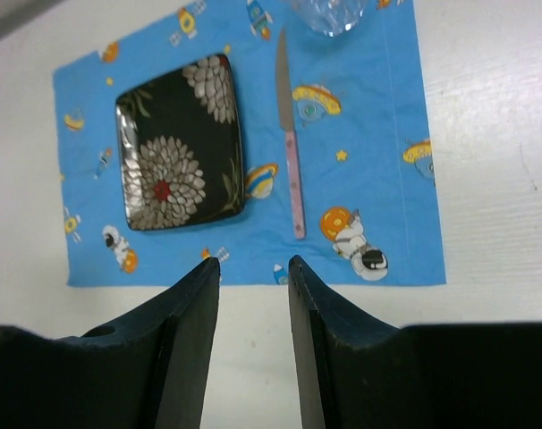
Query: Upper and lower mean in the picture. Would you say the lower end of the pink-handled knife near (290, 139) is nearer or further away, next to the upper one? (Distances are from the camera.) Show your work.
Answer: Ends: lower (301, 238); upper (276, 29)
Axis, upper to lower (right, down, forward): x=0.11, y=0.99, z=-0.07
Result: Nearer
